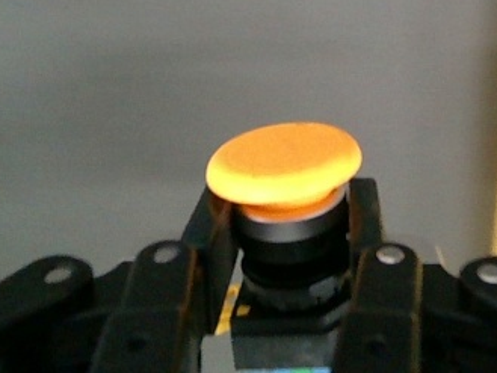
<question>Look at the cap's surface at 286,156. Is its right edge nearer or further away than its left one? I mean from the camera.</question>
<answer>Nearer.</answer>
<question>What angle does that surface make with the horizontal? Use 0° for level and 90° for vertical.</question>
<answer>89 degrees.</answer>
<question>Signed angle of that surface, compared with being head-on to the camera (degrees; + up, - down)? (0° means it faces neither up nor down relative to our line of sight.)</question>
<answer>61</answer>
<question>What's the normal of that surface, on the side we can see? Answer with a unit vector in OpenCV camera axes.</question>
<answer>x=-0.14, y=-0.84, z=-0.52</answer>
